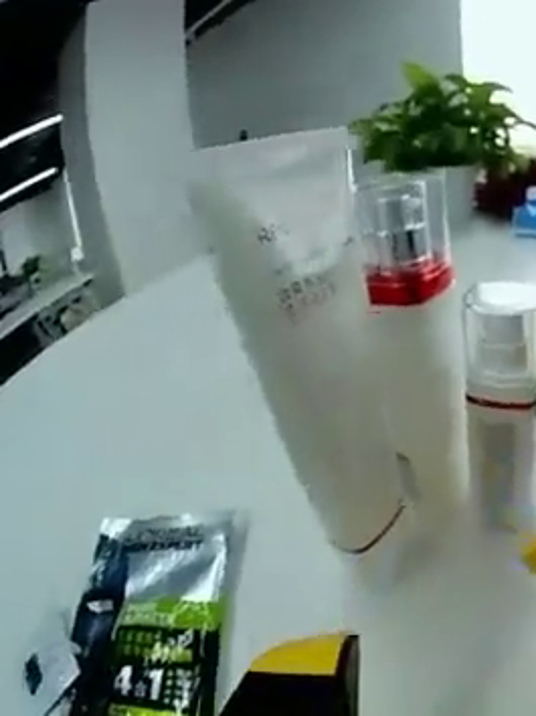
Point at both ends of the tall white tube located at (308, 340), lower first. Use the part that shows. (372, 549) and (265, 131)
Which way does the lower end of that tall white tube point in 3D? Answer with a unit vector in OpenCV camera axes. x=0.30, y=0.88, z=0.37
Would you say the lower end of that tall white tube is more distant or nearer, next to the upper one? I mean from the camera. More distant.
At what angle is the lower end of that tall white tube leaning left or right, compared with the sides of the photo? Right by 14°.
